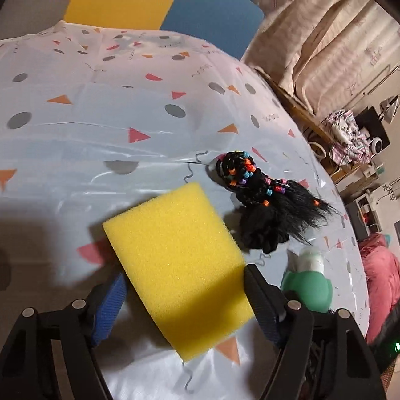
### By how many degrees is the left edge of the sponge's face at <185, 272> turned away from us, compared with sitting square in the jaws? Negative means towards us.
-8

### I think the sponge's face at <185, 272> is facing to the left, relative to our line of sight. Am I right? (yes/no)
No

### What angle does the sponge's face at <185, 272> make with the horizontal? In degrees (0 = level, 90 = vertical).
19 degrees

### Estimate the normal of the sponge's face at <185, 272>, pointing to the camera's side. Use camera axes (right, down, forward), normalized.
x=0.22, y=-0.42, z=-0.88

